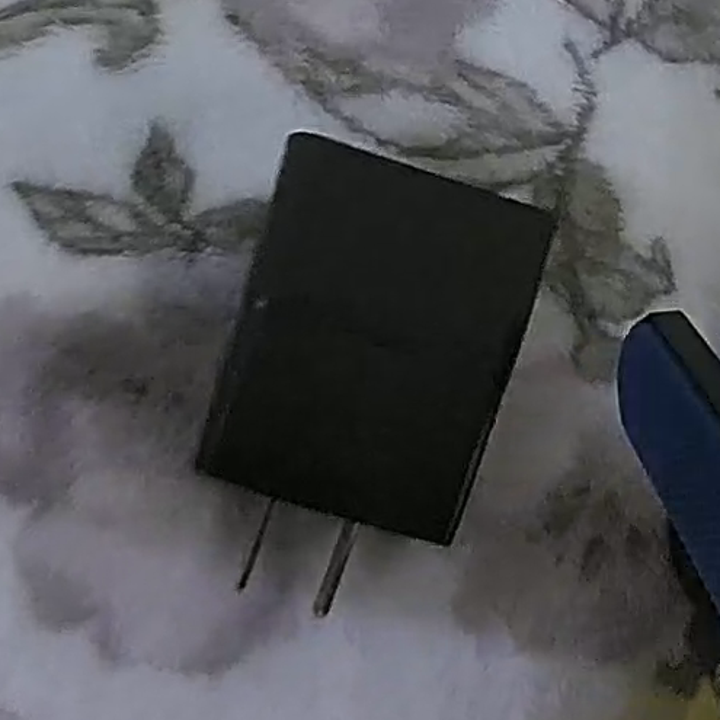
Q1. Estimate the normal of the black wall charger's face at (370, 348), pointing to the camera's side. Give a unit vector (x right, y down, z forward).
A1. (0.12, -0.04, -0.99)

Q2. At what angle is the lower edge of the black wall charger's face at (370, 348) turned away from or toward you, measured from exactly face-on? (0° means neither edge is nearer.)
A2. 3 deg toward

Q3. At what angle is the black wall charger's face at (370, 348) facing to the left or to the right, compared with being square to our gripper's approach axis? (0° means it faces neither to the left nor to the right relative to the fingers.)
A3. 2 deg right

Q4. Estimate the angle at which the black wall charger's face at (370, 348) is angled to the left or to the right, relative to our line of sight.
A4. 8 deg right

